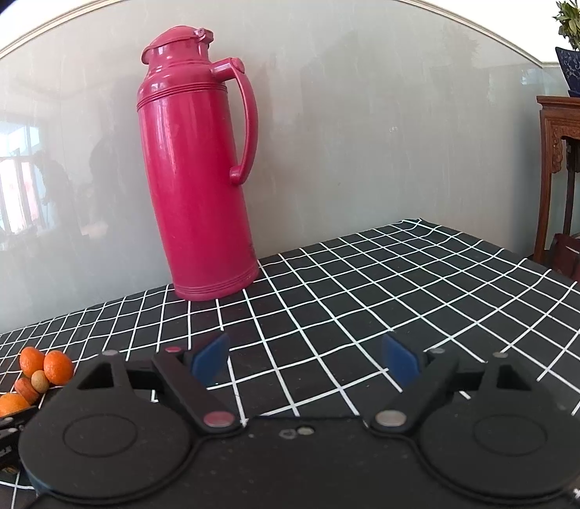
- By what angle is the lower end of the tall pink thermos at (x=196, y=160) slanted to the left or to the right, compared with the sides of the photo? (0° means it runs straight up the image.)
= 6° to the right
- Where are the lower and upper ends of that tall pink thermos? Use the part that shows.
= (x=219, y=298) and (x=188, y=24)
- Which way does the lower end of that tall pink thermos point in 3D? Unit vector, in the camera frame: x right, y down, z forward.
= x=0.10, y=0.95, z=0.31
